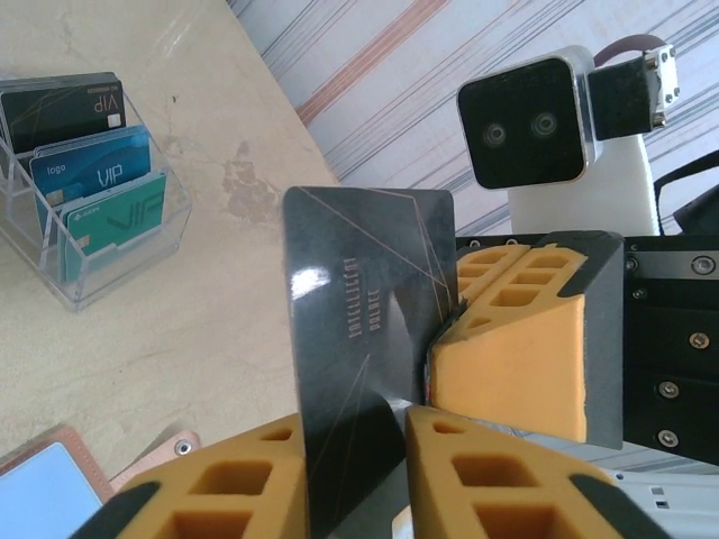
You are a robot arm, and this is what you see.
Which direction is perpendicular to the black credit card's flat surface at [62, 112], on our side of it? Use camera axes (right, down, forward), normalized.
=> (0.94, 0.27, -0.19)
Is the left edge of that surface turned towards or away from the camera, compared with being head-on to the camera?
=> towards the camera
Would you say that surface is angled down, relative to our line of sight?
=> yes
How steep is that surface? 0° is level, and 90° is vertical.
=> 47°
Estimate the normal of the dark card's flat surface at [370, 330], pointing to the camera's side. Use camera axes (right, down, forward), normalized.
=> (0.77, 0.04, -0.64)
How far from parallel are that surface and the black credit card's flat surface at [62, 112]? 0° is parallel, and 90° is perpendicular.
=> 31°
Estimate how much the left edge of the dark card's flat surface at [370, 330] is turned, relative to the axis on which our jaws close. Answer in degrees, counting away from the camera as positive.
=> -50
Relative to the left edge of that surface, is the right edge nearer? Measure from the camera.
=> no
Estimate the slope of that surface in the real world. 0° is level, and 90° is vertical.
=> 28°
